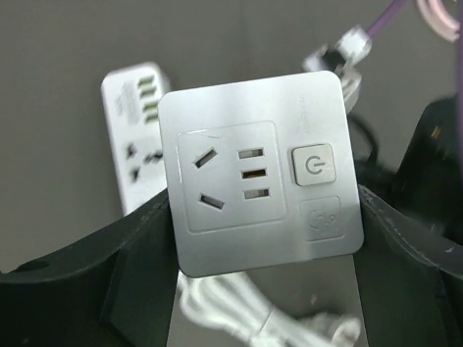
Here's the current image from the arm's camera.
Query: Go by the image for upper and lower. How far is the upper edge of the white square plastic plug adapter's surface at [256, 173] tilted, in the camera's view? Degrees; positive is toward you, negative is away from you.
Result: -1
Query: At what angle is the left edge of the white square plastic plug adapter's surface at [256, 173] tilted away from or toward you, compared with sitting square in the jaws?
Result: 3° toward me
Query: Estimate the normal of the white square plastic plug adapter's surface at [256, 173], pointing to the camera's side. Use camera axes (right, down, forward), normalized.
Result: [-0.06, -0.02, -1.00]
